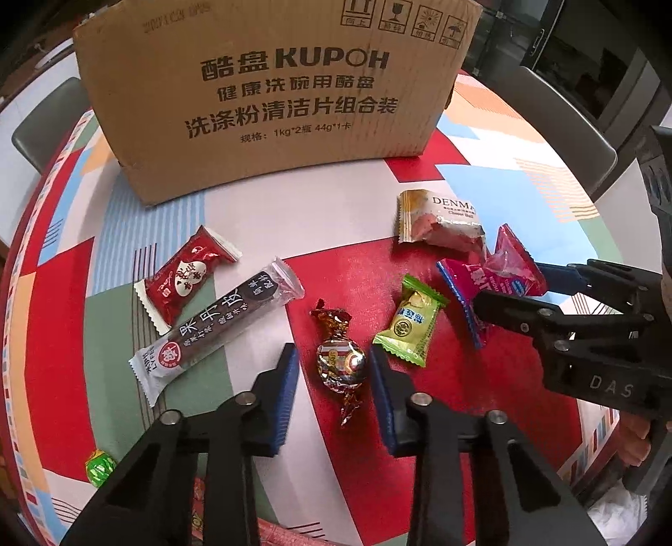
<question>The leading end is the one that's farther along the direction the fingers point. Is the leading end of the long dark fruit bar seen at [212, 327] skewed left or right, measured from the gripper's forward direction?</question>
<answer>right</answer>
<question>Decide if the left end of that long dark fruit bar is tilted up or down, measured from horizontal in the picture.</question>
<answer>down</answer>
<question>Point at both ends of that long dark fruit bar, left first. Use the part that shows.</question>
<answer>[134, 384] and [294, 272]</answer>
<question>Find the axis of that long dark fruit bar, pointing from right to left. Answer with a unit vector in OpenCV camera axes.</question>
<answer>(-0.77, 0.52, -0.36)</answer>
